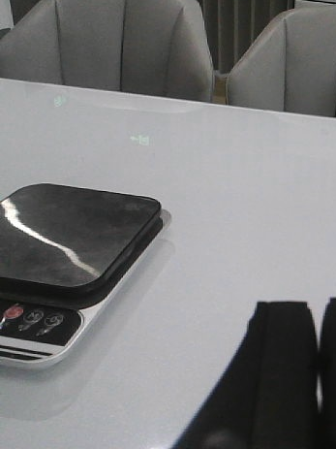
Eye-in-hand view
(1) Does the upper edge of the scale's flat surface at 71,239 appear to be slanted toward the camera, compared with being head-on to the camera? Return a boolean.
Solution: False
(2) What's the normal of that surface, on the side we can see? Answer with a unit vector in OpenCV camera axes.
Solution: [-0.05, -0.86, -0.52]
